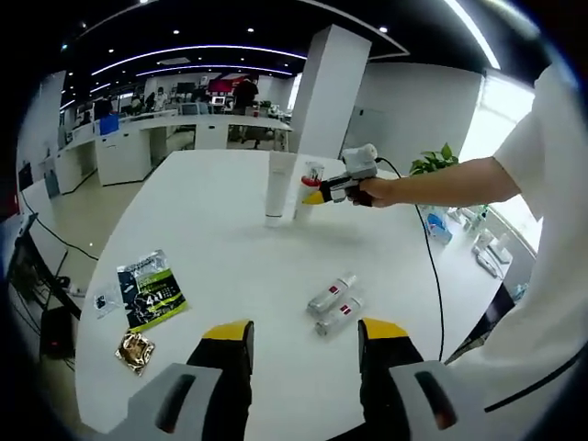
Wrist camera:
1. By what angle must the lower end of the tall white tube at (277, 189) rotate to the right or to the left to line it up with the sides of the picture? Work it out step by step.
Ends: lower (271, 227); upper (283, 152)
Result: turn it to the right by 9°
